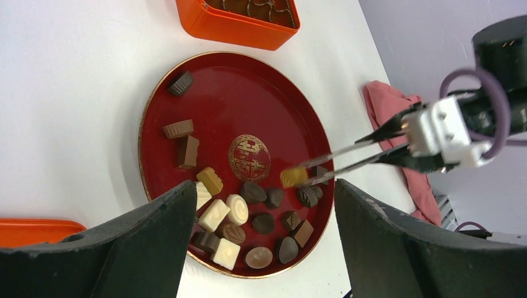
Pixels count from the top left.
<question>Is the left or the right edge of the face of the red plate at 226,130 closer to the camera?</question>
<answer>left</answer>
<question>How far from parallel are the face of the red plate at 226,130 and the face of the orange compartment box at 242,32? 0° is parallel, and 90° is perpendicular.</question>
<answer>89°</answer>
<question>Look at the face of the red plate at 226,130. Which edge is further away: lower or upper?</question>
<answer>upper</answer>
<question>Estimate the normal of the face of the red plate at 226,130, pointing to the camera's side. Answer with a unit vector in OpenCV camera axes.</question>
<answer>x=0.61, y=-0.27, z=-0.74</answer>
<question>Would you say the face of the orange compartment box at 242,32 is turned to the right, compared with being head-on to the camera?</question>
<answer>yes</answer>
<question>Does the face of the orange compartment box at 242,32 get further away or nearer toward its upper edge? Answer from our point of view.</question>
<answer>nearer</answer>
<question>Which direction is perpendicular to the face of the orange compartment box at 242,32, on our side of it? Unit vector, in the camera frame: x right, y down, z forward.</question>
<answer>x=0.26, y=0.95, z=-0.17</answer>
